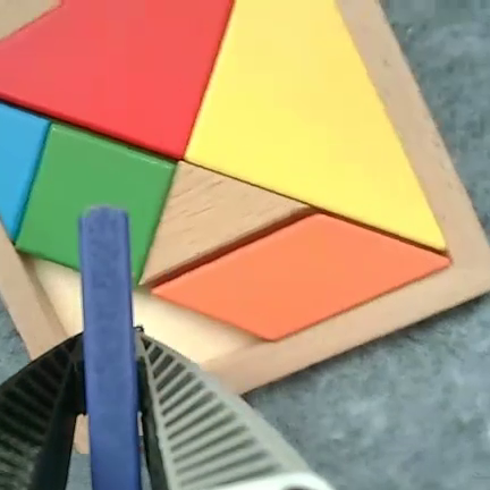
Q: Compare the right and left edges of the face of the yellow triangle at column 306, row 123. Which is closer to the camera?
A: left
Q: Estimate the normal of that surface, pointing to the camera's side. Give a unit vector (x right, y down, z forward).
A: [0.10, 0.04, -0.99]
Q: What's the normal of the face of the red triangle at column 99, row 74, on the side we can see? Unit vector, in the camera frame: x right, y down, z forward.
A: [0.10, 0.06, -0.99]
